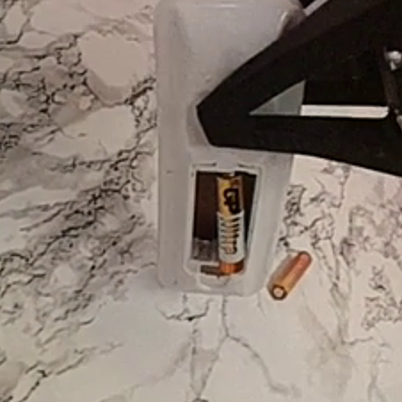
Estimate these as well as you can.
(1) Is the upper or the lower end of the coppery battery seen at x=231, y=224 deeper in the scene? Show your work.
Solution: Ends: lower x=232, y=274; upper x=229, y=173
Axis, upper to lower (right, down, forward): [0.06, 0.77, 0.63]
Result: the lower end
